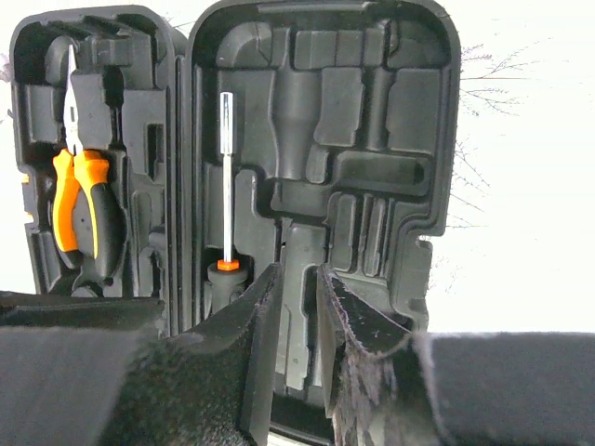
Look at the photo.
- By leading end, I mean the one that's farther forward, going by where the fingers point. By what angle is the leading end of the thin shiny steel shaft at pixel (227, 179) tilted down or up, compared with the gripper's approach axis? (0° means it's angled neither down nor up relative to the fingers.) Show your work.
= Ends: upper (226, 92); lower (229, 261)
Axis, lower to upper (right, down, forward): x=0.02, y=-0.97, z=-0.22
Fingers: x=0.01, y=-0.76, z=0.65
Result: up by 53°
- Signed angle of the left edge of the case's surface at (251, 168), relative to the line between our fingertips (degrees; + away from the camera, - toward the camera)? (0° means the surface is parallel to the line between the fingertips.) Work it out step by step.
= Normal (right, down, forward): x=-0.36, y=0.17, z=-0.92
Line between the fingertips: x=1.00, y=0.00, z=-0.02
Result: 20
